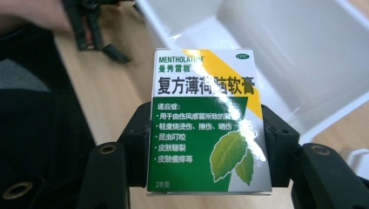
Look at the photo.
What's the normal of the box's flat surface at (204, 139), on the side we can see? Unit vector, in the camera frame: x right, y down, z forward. x=-0.02, y=-0.33, z=-0.94
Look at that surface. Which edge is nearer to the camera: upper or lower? Lower
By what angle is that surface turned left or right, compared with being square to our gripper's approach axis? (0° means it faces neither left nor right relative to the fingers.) Left by 2 degrees
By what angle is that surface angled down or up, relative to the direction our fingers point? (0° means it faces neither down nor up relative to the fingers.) Up by 38 degrees
